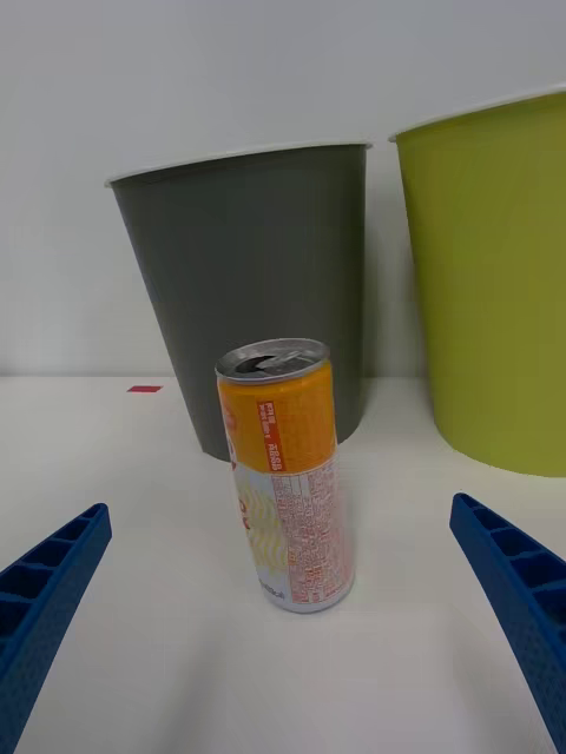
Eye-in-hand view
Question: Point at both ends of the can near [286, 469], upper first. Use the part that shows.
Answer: [265, 340] and [310, 612]

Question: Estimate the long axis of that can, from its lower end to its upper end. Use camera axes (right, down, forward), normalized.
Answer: [-0.14, -0.91, -0.38]

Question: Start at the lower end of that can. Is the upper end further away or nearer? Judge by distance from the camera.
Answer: Nearer.

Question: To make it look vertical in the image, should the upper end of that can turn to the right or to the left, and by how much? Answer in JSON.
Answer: {"turn": "right", "degrees": 9}

